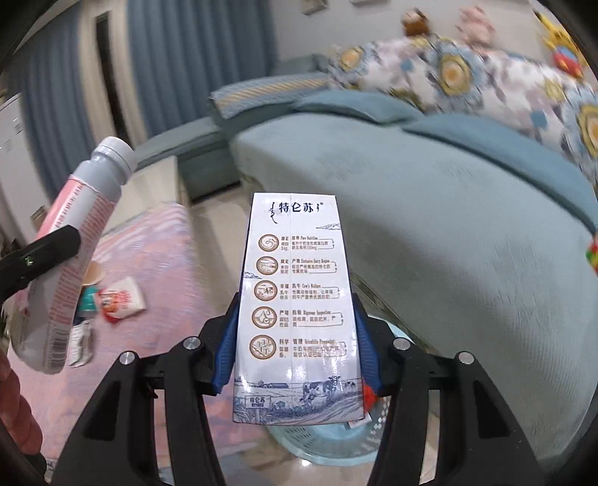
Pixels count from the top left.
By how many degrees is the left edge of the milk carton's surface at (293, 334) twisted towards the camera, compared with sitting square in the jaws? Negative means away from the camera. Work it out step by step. Normal (right, down, forward): x=0.05, y=-0.61, z=-0.79
Line between the fingertips: x=1.00, y=0.00, z=0.01
Result: 2
